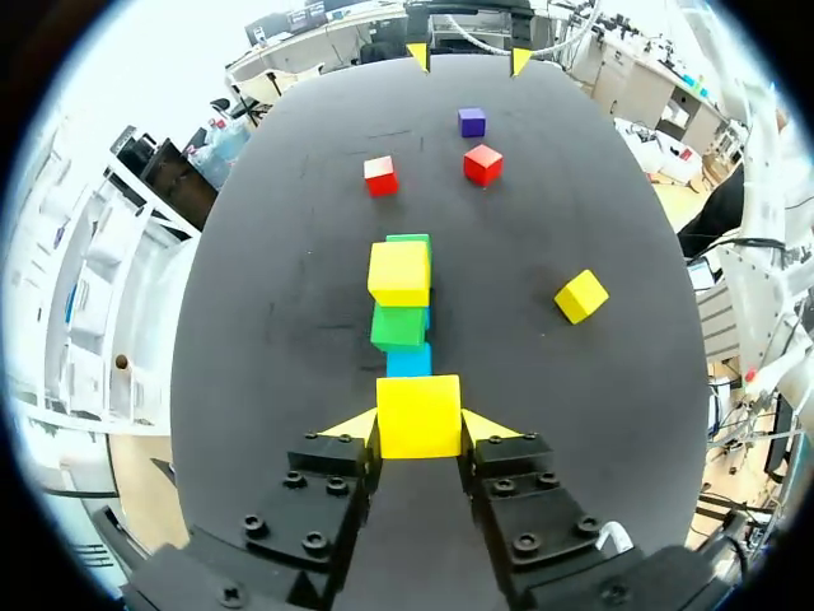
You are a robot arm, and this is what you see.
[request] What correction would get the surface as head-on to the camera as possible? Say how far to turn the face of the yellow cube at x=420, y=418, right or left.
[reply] turn it right by 1 deg
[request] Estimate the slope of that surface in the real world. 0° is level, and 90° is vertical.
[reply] 12 deg
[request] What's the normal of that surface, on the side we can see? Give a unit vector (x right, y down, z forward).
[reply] x=-0.07, y=-0.50, z=-0.86
